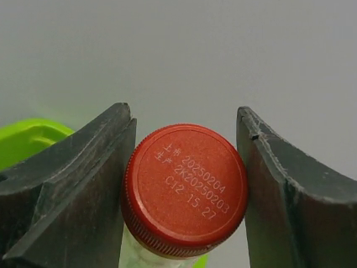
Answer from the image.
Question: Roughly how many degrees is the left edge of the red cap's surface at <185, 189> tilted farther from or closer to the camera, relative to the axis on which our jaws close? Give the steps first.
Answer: Normal (right, down, forward): (0.19, -0.37, -0.91)
Line between the fingertips: (1.00, 0.01, -0.06)
Result: closer to the camera by 14°

